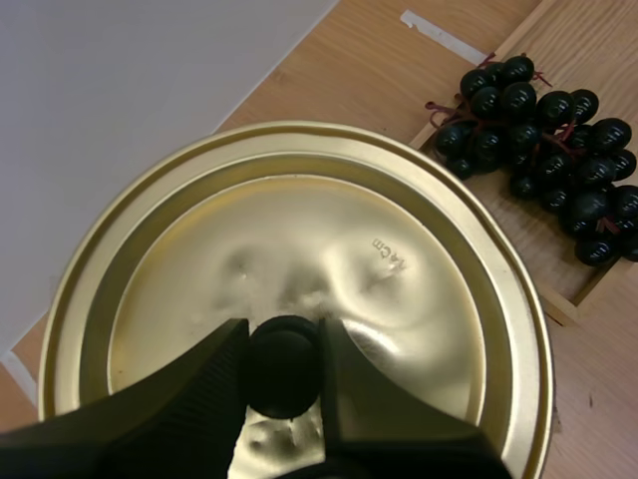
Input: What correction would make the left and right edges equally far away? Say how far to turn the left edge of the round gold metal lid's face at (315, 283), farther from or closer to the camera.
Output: Turn it closer to the camera by 5 degrees
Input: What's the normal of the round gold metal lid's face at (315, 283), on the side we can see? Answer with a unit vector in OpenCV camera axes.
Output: x=-0.08, y=-0.10, z=-0.99
